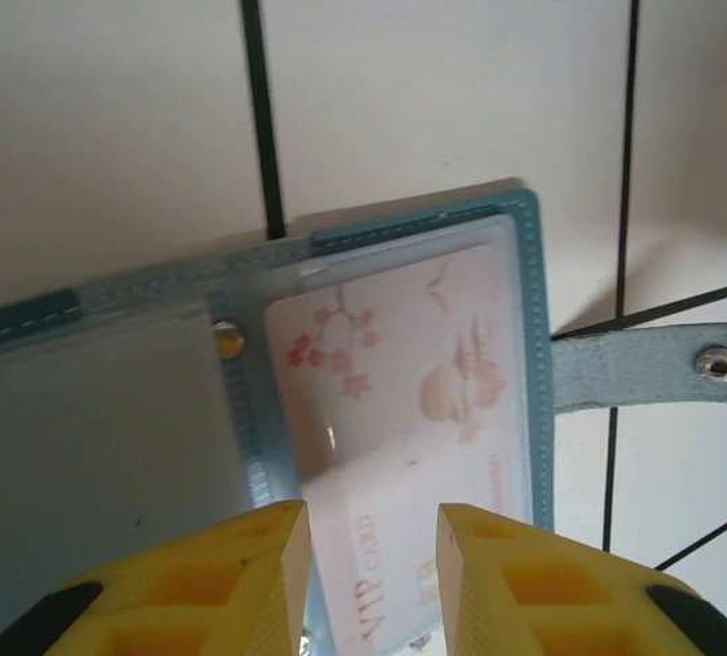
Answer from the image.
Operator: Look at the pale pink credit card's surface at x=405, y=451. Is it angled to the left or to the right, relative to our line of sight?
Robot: To the right.
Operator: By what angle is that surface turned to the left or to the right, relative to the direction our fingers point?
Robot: 33° to the right.
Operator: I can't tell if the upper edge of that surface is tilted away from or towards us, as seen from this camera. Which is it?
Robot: Towards us.
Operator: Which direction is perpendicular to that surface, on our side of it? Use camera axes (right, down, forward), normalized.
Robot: x=0.53, y=0.20, z=-0.83
